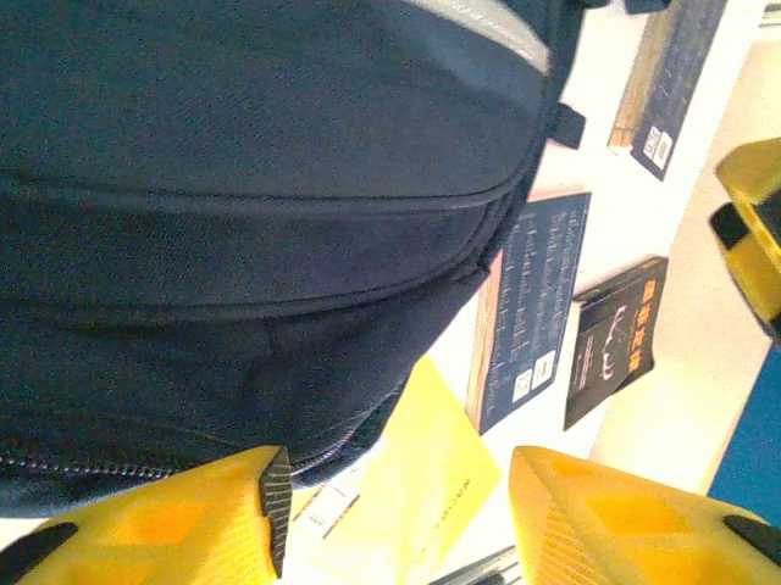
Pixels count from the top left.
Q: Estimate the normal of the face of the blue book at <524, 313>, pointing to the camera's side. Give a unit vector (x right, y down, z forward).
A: [0.68, 0.29, -0.67]
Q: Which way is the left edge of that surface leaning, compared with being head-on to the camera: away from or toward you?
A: toward me
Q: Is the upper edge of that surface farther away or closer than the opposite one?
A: closer
